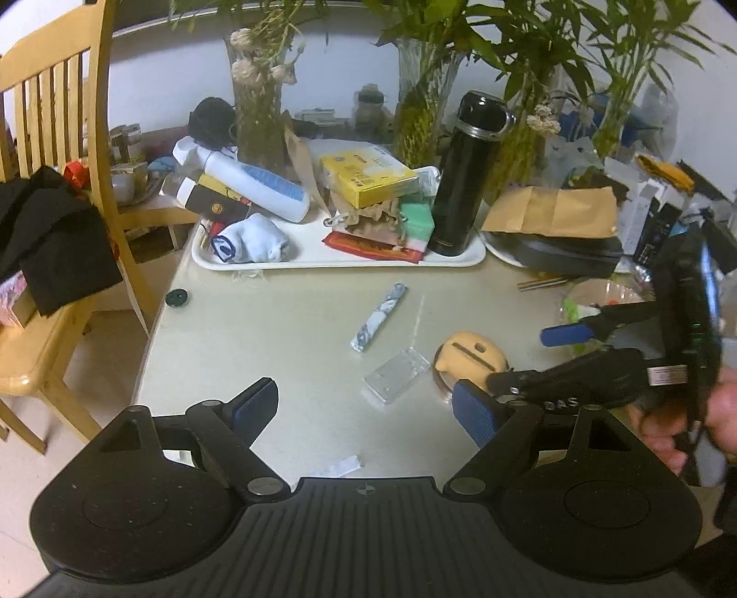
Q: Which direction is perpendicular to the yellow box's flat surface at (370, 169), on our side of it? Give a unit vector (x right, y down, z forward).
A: (0.06, -0.64, -0.77)
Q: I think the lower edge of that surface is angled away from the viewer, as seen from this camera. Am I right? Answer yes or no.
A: No.
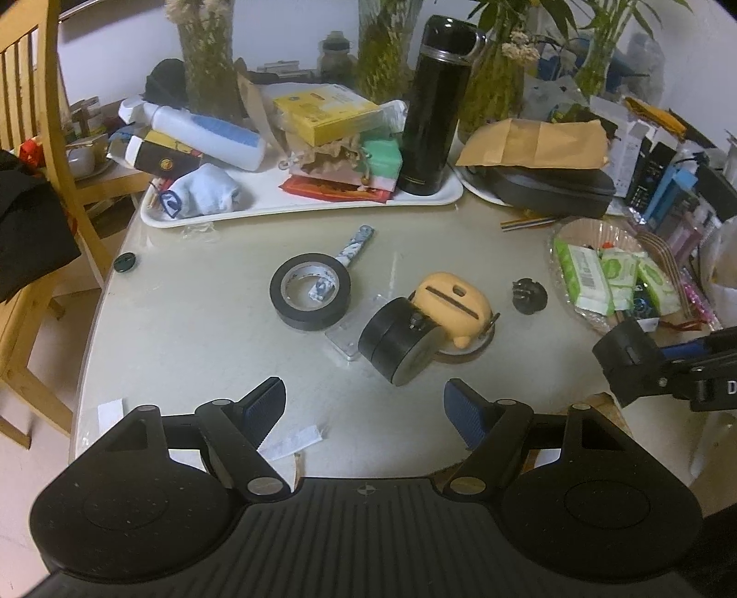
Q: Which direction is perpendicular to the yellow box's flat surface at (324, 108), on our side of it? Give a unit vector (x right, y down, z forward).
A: (0.06, -0.55, -0.84)
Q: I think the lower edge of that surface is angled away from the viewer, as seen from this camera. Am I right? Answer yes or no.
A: No.
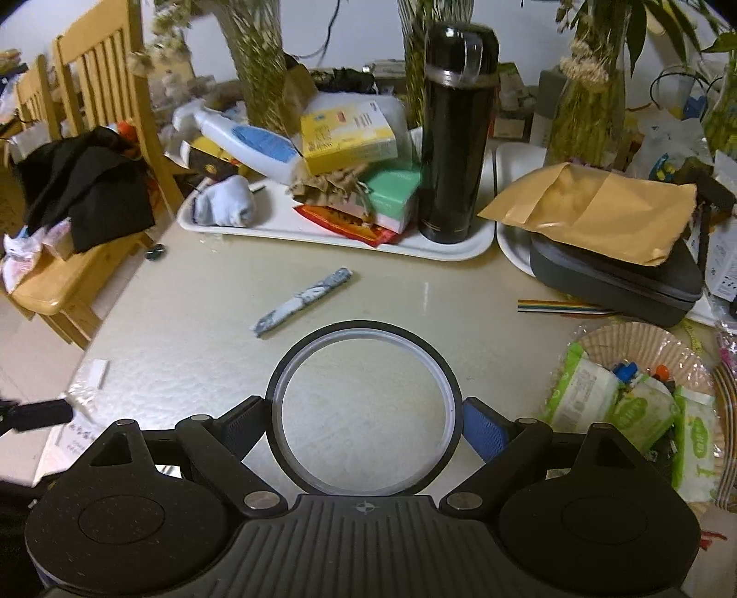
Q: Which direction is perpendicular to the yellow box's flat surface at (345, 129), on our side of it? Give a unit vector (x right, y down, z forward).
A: (-0.14, -0.54, -0.83)
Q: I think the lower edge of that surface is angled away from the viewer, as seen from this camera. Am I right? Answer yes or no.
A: No.
